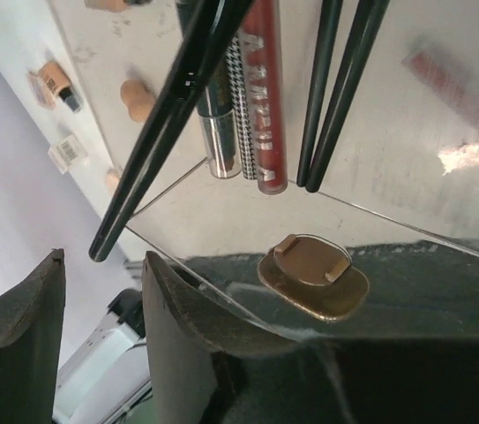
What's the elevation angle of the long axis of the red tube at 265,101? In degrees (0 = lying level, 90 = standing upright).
2 degrees
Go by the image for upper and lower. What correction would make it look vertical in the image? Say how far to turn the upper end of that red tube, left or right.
turn it right by 6 degrees
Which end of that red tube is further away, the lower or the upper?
lower
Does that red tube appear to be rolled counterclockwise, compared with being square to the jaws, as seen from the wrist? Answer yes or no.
yes
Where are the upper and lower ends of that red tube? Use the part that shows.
254,0 and 274,193
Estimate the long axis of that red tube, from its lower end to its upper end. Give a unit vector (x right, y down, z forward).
x=-0.12, y=-0.74, z=-0.66
